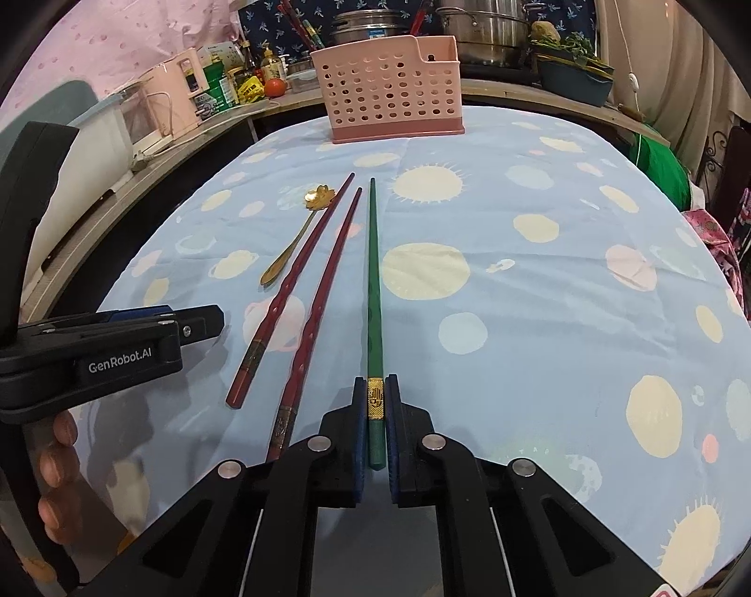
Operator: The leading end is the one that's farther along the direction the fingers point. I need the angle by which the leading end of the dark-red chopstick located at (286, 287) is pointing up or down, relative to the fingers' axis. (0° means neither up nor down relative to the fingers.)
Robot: 39° up
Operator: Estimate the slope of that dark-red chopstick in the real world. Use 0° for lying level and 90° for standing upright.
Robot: 0°
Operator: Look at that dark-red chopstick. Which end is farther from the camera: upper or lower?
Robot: upper
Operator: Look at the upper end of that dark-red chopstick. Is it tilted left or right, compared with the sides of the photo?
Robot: right
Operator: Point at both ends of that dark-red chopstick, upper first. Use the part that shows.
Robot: (353, 173) and (232, 407)
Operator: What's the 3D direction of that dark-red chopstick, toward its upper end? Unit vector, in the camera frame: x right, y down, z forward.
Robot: x=0.21, y=-0.76, z=0.62
